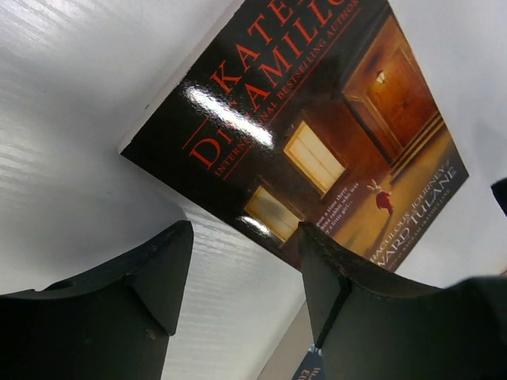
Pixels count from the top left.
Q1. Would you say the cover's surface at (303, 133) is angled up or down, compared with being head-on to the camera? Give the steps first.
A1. Normal (right, down, forward): (0.44, 0.35, -0.82)
Result: Down

